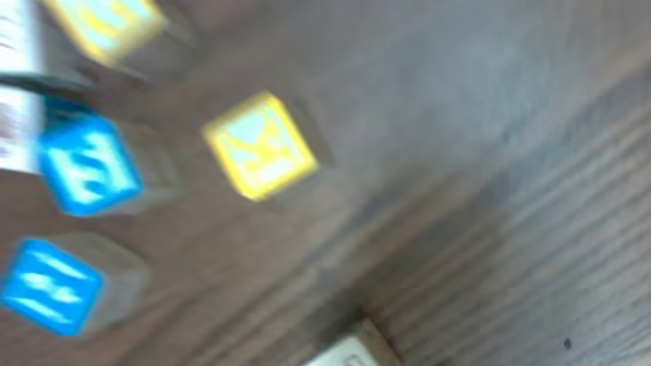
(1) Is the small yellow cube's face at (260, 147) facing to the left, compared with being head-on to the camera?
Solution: Yep
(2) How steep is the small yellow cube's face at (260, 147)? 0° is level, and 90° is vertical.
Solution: 1°
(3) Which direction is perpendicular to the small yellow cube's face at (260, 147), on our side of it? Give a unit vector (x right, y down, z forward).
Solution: (-0.26, 0.01, -0.96)
